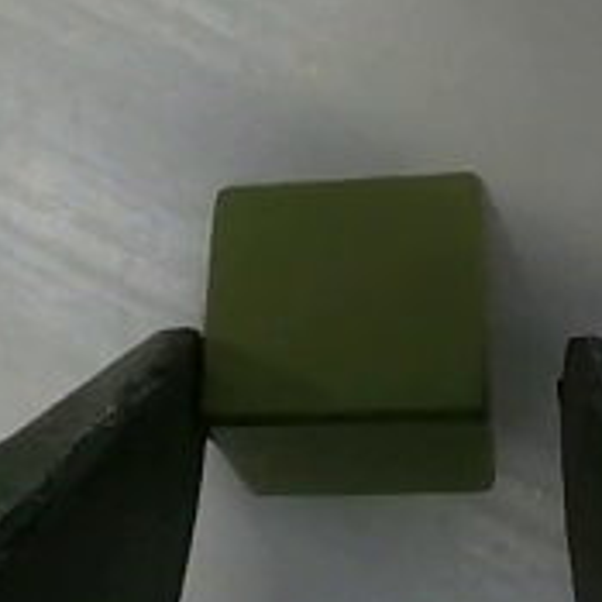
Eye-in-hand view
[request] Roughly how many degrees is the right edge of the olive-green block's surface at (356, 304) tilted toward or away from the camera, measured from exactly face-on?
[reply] Toward by 9 degrees
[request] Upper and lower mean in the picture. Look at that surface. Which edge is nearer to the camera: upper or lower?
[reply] Lower
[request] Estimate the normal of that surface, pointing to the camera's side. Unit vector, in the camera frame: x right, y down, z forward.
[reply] [-0.18, -0.26, -0.95]
